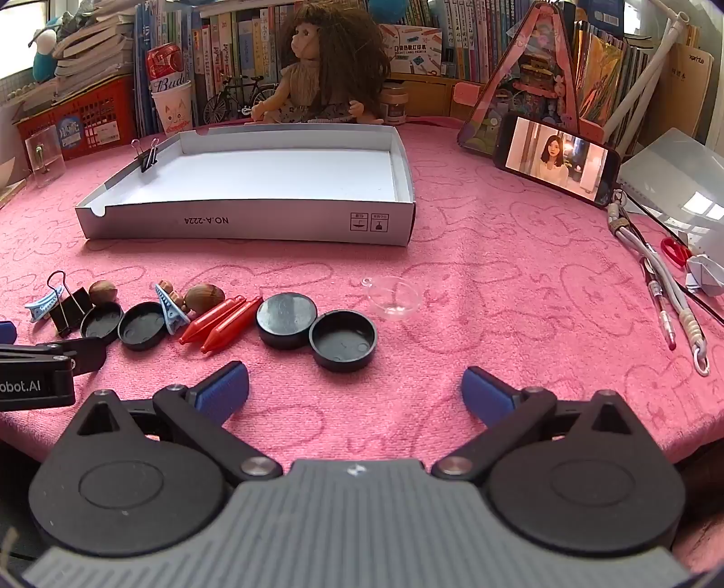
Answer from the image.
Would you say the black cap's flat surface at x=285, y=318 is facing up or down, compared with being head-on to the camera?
Up.
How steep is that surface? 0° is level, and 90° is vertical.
1°.
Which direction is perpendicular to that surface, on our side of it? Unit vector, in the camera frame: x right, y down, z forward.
x=0.04, y=-0.75, z=-0.66
